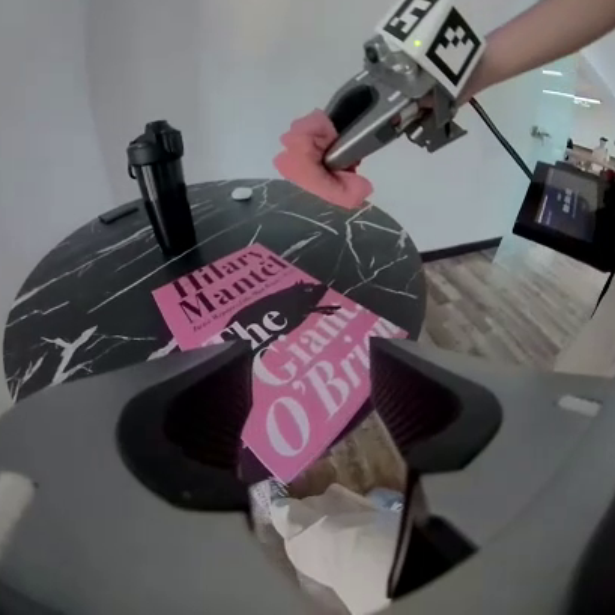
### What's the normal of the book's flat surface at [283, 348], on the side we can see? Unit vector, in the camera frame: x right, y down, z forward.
[-0.01, -0.67, -0.74]

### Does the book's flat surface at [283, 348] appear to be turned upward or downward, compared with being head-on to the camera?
Upward.

